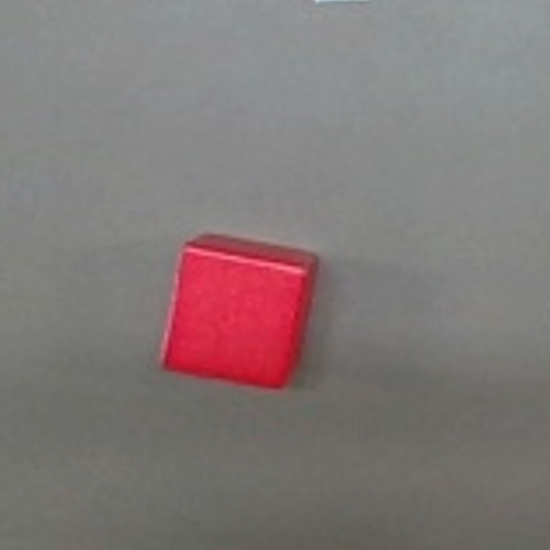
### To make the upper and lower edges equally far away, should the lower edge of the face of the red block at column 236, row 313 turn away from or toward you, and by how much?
turn it toward me by 7°

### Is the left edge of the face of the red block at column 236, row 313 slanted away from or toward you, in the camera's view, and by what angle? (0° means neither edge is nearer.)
away by 7°

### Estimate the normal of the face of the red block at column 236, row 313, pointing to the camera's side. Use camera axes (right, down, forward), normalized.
[-0.09, 0.10, -0.99]

